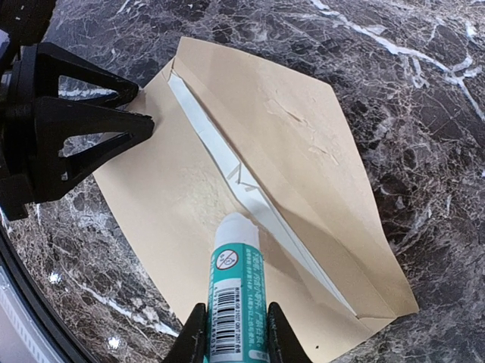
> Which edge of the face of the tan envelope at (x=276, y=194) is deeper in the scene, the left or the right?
Left.
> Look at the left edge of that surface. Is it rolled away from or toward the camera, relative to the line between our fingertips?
Away.
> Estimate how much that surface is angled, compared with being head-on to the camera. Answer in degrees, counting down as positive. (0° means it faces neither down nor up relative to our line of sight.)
-2
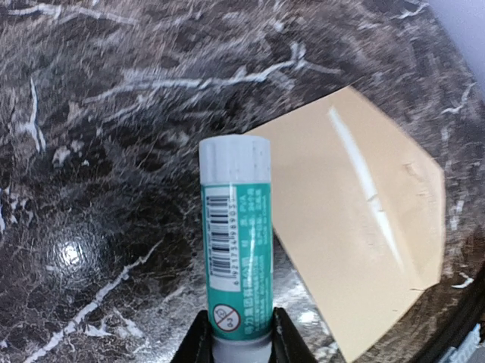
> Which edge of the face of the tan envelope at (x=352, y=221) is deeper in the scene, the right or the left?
Right.
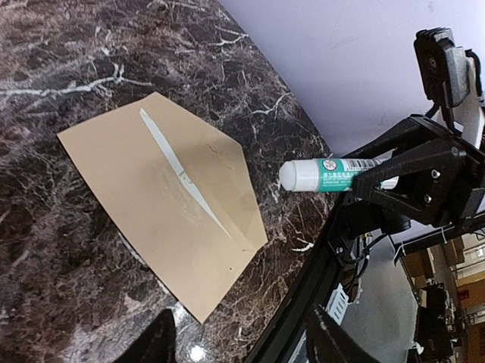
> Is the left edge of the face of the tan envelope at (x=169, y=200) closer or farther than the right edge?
Closer.
